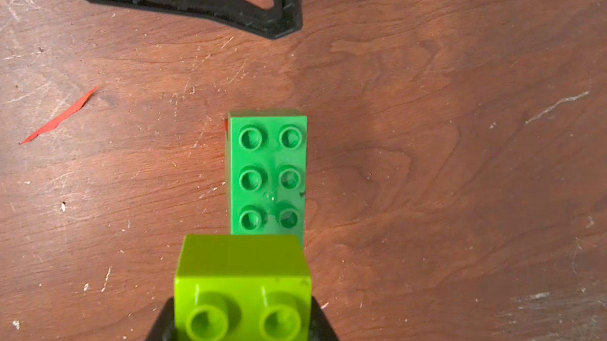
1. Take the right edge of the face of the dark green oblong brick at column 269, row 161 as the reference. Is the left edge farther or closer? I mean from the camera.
Closer
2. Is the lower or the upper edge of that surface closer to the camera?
The upper edge
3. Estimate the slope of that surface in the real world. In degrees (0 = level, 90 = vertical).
8°
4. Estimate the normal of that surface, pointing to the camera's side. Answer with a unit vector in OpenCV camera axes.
(0.26, 0.17, -0.95)
